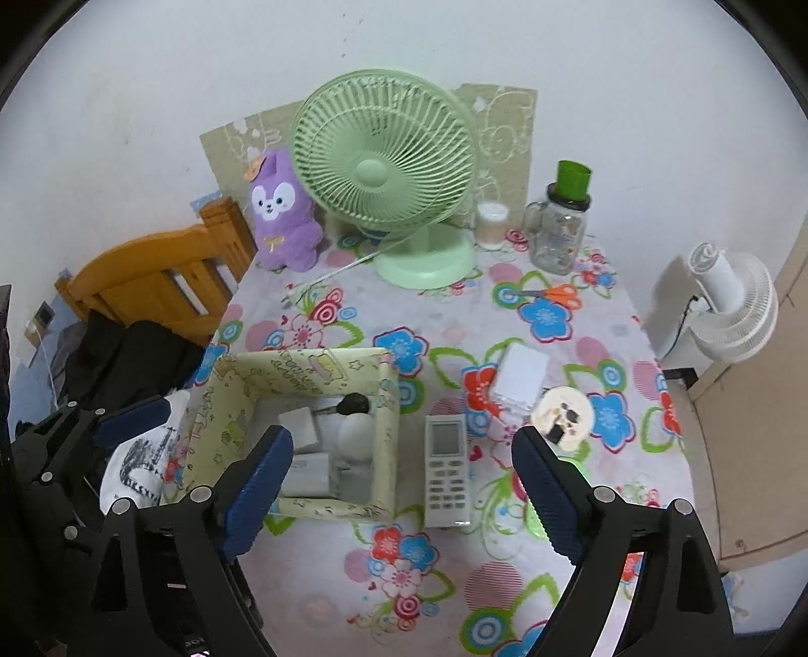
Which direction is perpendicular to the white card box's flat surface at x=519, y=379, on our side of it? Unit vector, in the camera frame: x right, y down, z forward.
x=-0.09, y=-0.63, z=-0.77
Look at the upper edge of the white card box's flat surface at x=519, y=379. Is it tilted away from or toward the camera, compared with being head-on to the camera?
Away
